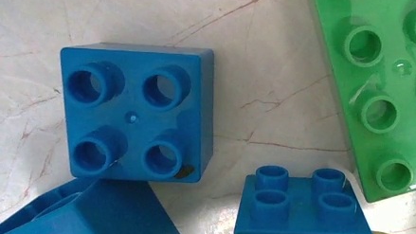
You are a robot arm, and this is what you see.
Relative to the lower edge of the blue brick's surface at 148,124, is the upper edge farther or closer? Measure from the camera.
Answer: closer
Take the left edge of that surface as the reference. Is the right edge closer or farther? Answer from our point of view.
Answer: closer
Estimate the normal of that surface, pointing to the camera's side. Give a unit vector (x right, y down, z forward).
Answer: [-0.18, 0.24, -0.95]
